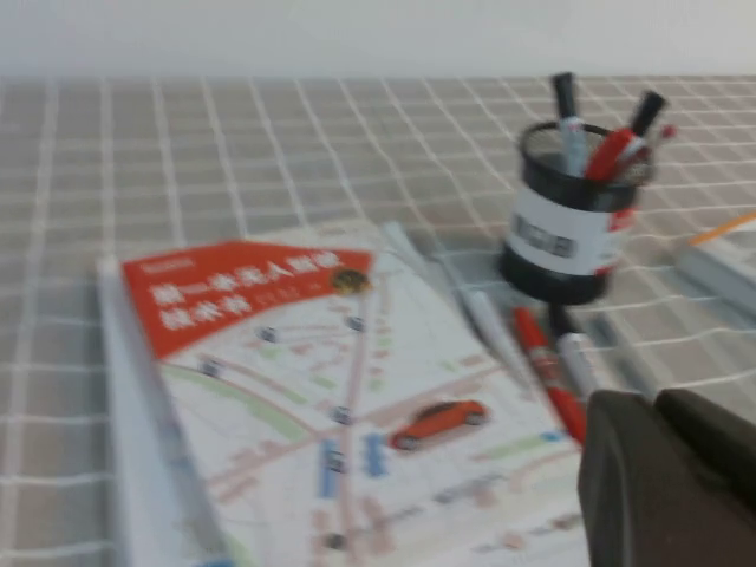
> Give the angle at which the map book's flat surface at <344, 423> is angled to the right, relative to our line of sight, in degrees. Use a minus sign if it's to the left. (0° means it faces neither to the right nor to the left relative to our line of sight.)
2
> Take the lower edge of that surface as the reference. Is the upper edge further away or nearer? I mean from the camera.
Further away
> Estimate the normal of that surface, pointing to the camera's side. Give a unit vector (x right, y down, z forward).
(0.06, -0.78, -0.62)
